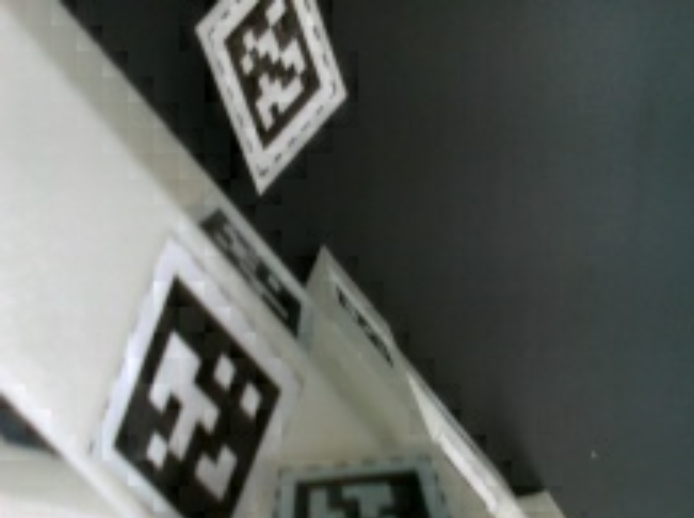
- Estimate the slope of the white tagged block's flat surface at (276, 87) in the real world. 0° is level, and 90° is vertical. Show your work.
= Normal (right, down, forward): [0.06, 0.15, -0.99]
Up: [0.07, 0.15, -0.99]
Result: 1°
